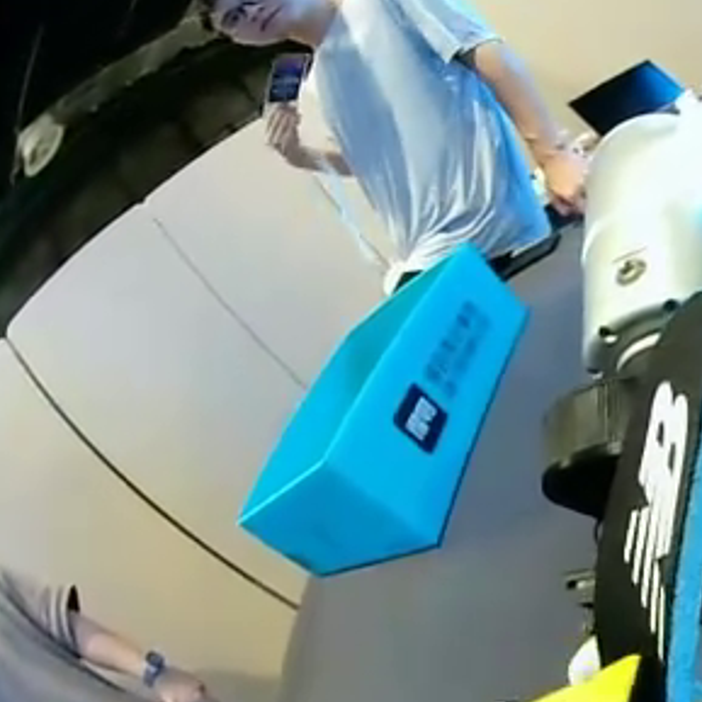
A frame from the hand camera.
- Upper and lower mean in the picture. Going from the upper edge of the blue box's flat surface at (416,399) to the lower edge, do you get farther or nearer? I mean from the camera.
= Nearer
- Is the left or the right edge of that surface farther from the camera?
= The right edge
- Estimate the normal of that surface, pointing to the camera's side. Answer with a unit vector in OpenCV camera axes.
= (0.50, -0.38, -0.78)
